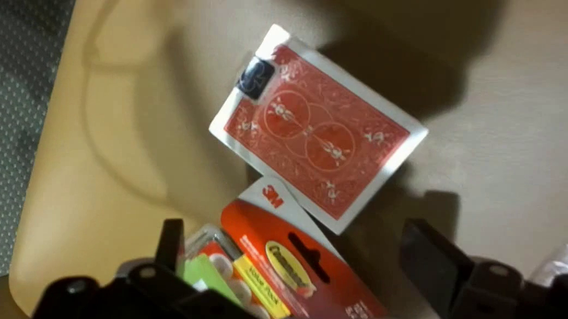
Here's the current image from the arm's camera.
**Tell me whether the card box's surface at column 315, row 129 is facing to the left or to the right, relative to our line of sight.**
to the left

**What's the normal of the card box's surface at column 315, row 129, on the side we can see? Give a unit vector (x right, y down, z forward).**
[-0.29, 0.05, -0.95]

